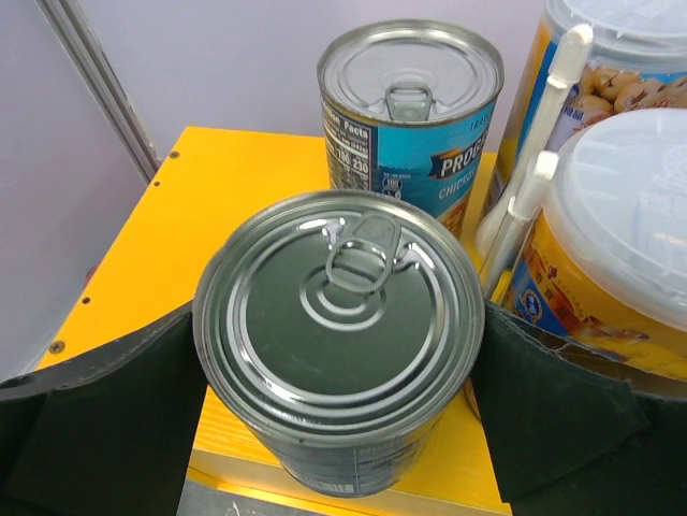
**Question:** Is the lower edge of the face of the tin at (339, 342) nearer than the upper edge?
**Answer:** Yes.

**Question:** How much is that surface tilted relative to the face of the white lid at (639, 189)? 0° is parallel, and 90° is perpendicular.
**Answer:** 3 degrees.

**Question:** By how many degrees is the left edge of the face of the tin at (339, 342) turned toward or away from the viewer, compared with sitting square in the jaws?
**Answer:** 2 degrees away.

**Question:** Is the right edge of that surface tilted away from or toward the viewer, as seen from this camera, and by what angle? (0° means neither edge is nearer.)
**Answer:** 3 degrees toward.

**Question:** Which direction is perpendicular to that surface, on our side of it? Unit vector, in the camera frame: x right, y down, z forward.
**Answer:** [-0.03, -0.58, -0.82]

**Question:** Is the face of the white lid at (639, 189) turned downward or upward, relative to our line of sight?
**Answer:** Up.

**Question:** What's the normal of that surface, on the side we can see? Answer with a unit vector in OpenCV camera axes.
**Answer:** [-0.03, -0.54, -0.84]

